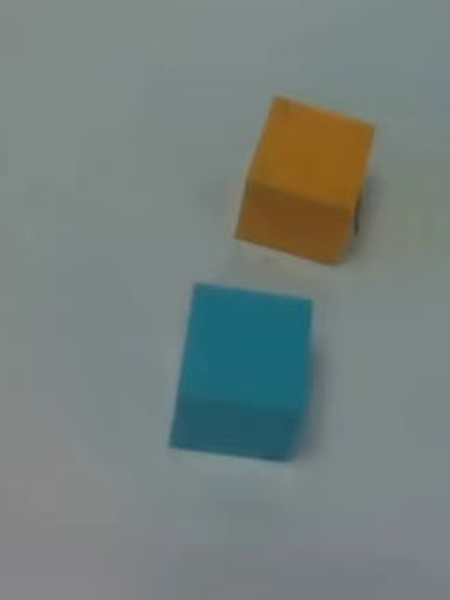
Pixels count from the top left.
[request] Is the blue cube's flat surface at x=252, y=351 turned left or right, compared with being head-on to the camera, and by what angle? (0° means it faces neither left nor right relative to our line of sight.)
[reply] 8 deg right
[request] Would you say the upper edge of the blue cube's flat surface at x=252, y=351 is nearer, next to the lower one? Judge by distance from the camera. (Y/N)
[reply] N
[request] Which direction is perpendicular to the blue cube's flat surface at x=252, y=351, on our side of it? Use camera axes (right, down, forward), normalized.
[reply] (0.11, -0.49, -0.86)
